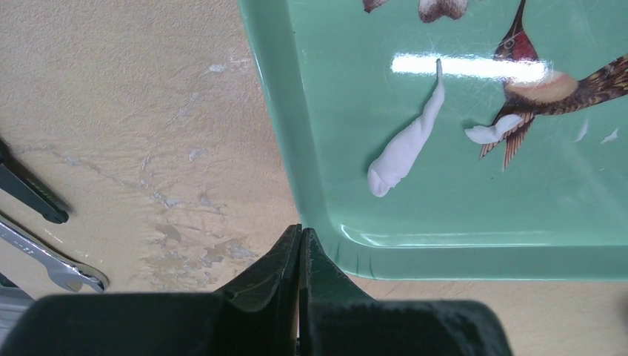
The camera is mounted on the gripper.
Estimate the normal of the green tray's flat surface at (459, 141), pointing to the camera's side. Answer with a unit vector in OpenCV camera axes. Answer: [-0.11, 0.67, -0.74]
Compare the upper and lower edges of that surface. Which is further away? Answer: The lower edge.
